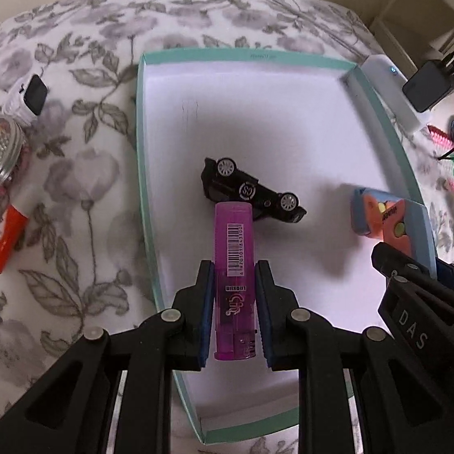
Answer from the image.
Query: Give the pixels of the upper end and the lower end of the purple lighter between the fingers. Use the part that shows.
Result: [234, 201] and [236, 360]
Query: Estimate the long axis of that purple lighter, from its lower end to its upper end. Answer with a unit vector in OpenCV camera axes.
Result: [0.00, -0.97, 0.25]
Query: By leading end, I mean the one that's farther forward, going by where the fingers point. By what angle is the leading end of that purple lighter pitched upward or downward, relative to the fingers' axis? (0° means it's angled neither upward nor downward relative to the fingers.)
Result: Up by 55°
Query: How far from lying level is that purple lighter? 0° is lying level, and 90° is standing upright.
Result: 2°
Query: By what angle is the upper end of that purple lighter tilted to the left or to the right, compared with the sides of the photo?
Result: Left by 1°
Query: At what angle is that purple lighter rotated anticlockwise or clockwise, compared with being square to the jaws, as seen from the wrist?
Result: Anticlockwise by 1°
